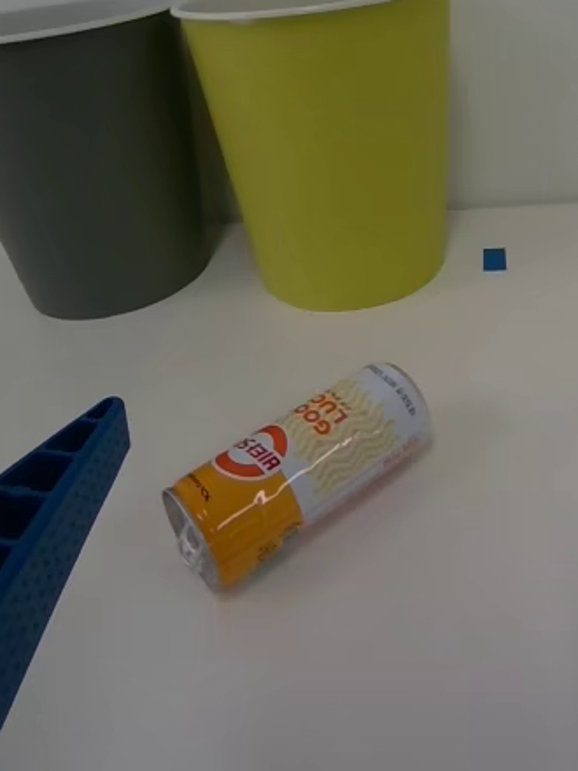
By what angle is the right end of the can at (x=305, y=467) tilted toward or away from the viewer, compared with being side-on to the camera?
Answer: 21 deg away
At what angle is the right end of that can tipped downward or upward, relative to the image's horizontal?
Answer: 35 deg up
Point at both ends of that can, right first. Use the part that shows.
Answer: (x=417, y=389) and (x=180, y=553)
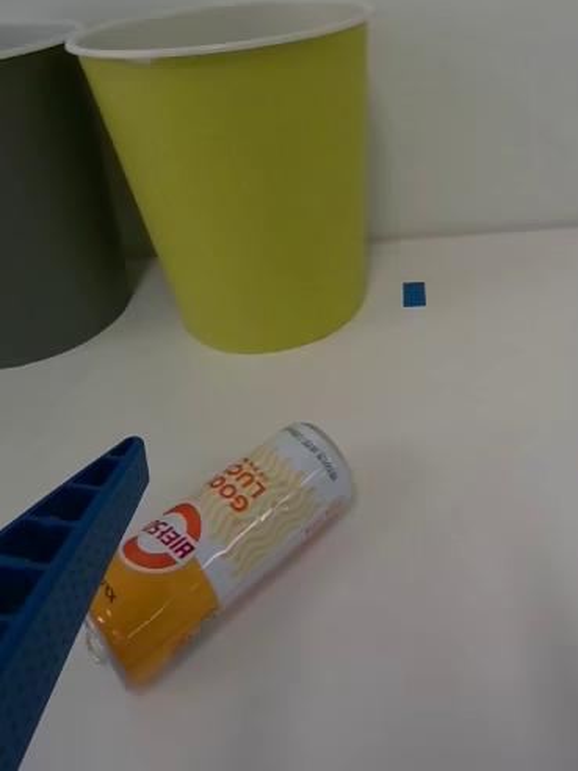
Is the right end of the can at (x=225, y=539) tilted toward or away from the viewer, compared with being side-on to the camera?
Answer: away
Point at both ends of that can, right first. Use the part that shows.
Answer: (x=335, y=444) and (x=93, y=652)
